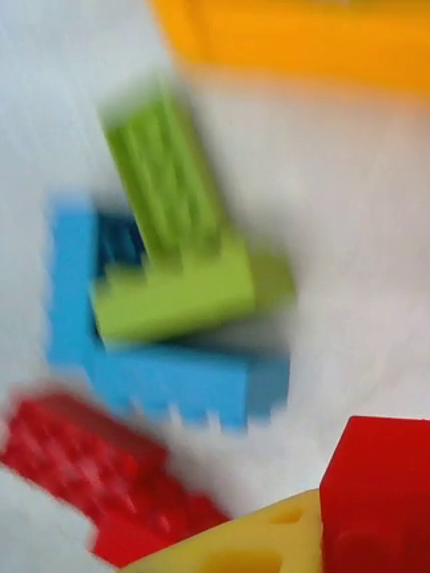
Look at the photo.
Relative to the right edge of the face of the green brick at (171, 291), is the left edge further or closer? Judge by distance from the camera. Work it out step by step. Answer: Normal (right, down, forward): x=-0.57, y=-0.03, z=-0.82
Result: further
